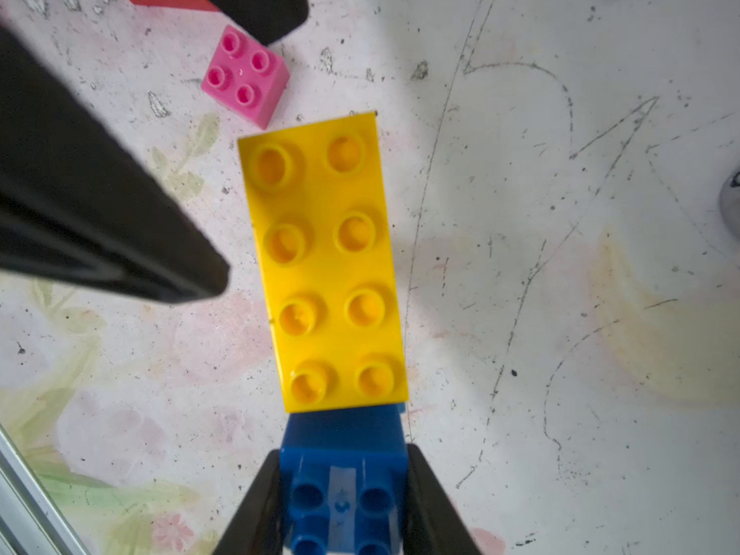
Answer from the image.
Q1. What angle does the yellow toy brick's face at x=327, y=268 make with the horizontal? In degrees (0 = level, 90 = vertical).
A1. 0°

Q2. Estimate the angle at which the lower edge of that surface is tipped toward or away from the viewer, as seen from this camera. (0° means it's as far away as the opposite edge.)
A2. away from the viewer by 8°

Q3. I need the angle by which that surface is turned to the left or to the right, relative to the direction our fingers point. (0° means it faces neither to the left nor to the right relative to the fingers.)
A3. to the left by 3°

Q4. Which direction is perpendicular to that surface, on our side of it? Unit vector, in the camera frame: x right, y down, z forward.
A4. x=0.05, y=0.16, z=-0.99

